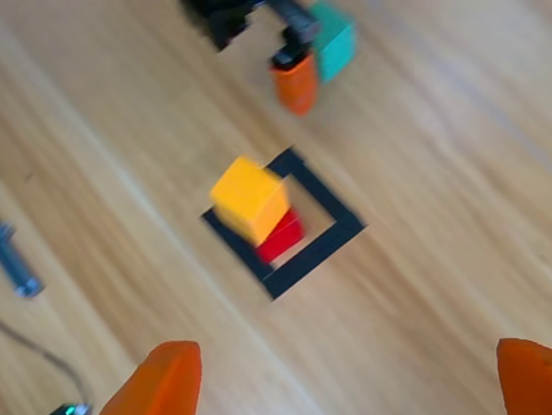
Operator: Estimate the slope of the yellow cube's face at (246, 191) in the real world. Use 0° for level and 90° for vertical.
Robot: 3°
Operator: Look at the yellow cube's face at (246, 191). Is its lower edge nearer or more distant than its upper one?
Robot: nearer
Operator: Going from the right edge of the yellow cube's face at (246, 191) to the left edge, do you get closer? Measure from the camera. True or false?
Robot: false
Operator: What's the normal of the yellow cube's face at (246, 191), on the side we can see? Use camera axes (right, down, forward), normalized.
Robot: x=-0.19, y=-0.47, z=-0.87
